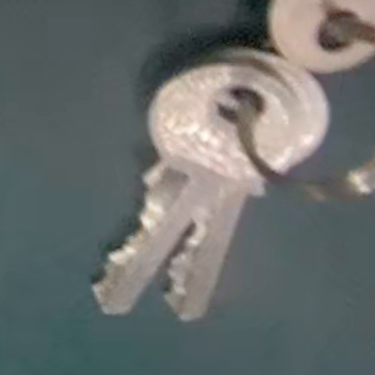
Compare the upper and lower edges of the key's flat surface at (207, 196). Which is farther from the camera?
The lower edge.
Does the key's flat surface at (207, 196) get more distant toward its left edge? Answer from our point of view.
No.
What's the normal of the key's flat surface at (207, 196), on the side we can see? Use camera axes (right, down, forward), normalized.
x=0.28, y=0.69, z=-0.67
